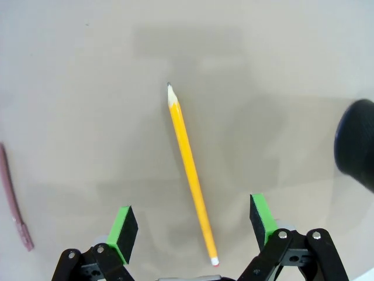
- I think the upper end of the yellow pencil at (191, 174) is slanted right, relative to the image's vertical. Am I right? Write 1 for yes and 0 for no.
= 0
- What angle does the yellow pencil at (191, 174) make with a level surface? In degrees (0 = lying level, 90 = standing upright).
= 1°
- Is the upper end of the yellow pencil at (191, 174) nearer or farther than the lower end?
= Nearer
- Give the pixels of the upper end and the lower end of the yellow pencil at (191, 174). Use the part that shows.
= (168, 83) and (216, 266)
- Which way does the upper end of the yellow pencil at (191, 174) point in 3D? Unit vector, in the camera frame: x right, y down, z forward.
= x=-0.23, y=-0.92, z=-0.30
